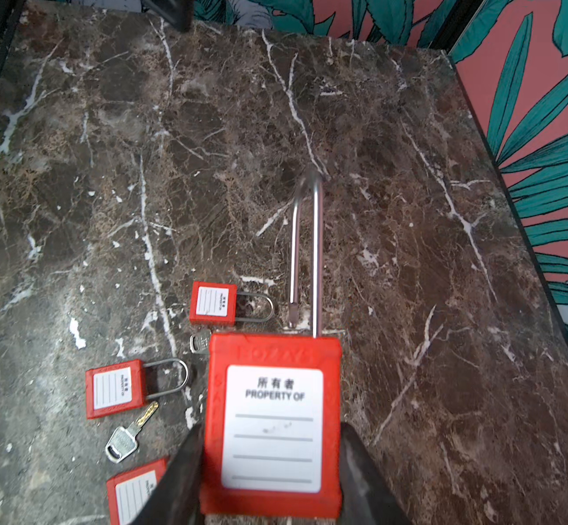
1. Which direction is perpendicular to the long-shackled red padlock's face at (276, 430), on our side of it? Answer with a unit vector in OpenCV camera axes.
(0.06, -0.15, -0.99)
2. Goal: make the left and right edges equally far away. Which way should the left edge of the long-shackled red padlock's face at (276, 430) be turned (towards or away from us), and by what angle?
turn it away from us by 2 degrees
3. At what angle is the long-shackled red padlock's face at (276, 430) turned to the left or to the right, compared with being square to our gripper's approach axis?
0 degrees
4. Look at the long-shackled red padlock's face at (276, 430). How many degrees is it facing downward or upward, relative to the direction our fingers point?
up by 34 degrees
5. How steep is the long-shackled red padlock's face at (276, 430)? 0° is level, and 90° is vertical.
17 degrees
